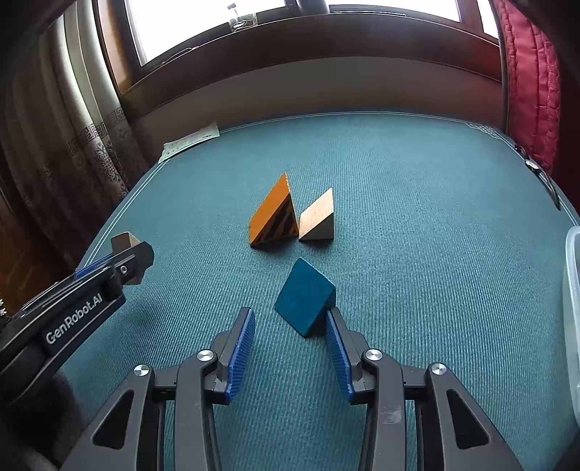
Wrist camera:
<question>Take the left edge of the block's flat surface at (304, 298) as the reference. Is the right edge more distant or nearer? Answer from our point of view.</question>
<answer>Nearer.</answer>
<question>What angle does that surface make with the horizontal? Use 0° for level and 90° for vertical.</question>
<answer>42°.</answer>
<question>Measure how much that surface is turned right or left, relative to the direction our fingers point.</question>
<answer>42° left.</answer>
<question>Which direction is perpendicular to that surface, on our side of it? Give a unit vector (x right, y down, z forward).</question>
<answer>(-0.65, -0.12, -0.75)</answer>
